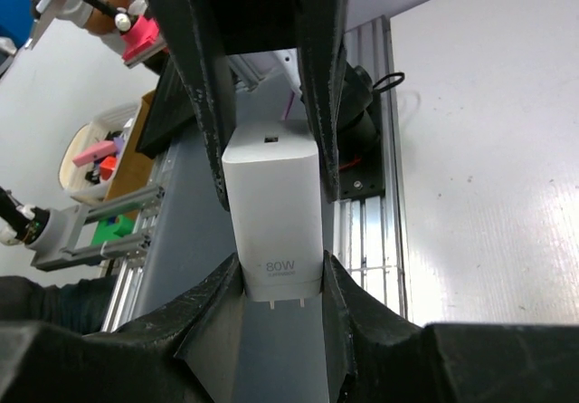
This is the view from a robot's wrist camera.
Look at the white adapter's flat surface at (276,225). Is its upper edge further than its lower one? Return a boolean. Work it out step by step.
Normal (right, down, forward): [0.03, 0.42, -0.91]
Result: False
